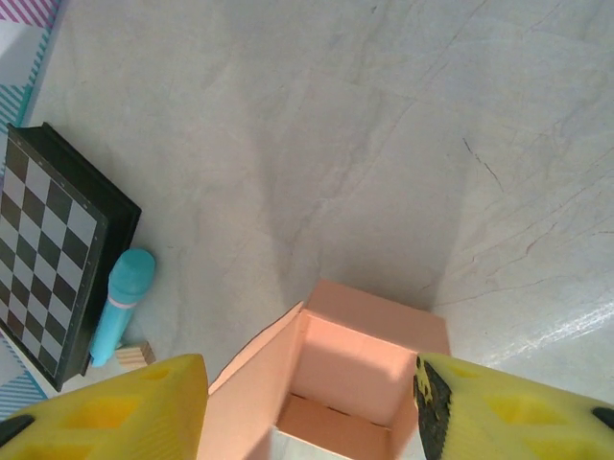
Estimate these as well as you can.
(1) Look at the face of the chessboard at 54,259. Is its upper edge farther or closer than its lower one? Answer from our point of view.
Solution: Closer
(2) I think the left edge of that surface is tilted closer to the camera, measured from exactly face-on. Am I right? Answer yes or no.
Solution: No
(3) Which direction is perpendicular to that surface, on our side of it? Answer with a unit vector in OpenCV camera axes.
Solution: x=-0.44, y=0.28, z=-0.85
